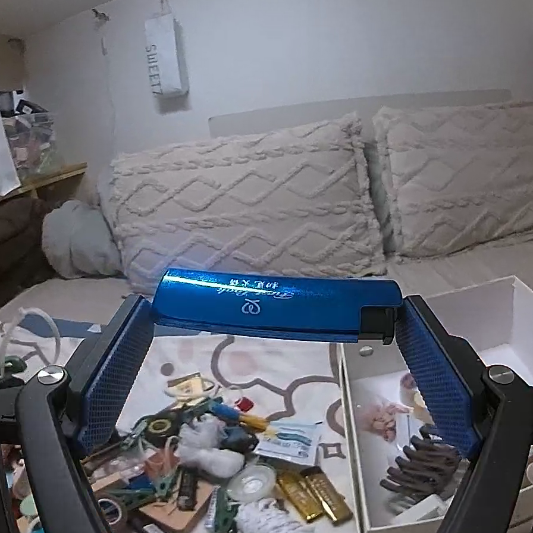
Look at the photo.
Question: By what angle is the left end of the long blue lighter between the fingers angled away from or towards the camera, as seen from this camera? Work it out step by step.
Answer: Ends: left (151,296); right (405,313)
Axis, right to left (right, down, forward): (-0.99, -0.06, 0.14)
Result: 6 degrees away from the camera

